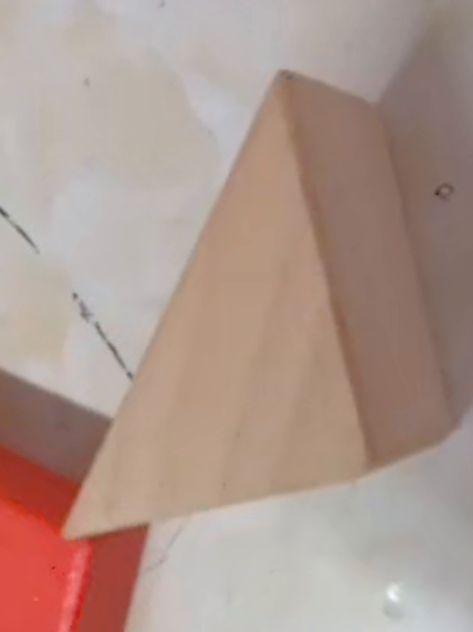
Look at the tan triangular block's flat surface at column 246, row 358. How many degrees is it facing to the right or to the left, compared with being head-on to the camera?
To the left by 22 deg.
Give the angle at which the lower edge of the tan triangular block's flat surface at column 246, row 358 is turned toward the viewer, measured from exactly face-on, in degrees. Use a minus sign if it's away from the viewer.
-7
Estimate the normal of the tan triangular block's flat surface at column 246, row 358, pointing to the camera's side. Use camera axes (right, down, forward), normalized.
[-0.38, 0.08, -0.92]
